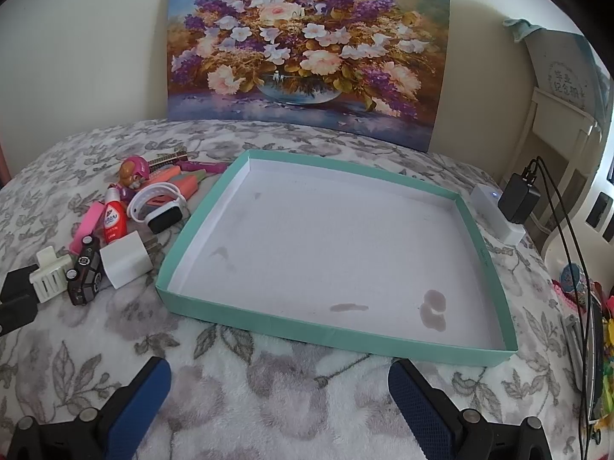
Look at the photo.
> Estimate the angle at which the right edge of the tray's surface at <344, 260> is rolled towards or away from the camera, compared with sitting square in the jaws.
1 deg away
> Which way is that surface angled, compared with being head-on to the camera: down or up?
Up
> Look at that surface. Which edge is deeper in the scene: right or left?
Right
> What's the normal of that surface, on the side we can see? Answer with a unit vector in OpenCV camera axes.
[0.10, -0.75, -0.66]
